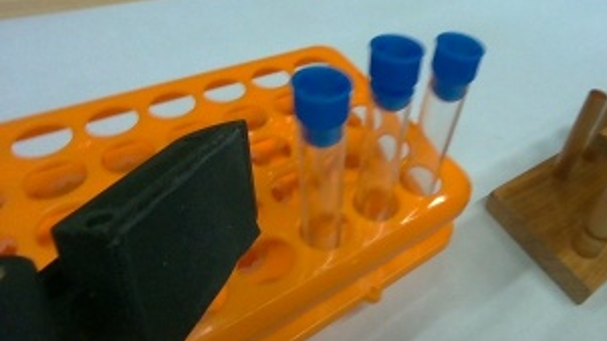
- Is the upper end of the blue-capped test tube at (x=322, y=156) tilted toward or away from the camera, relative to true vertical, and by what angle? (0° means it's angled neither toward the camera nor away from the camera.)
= 2 degrees away from the camera
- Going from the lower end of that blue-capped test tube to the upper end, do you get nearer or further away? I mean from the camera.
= Nearer
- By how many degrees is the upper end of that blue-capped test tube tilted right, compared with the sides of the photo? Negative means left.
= 0
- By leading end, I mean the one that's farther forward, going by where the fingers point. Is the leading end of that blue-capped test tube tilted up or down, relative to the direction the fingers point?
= Down
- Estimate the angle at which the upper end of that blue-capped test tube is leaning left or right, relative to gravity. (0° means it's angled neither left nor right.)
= 2 degrees left
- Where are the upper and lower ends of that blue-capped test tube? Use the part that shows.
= (x=321, y=65) and (x=322, y=249)
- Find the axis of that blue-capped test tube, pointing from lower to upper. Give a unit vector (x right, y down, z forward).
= [-0.04, -0.69, -0.72]
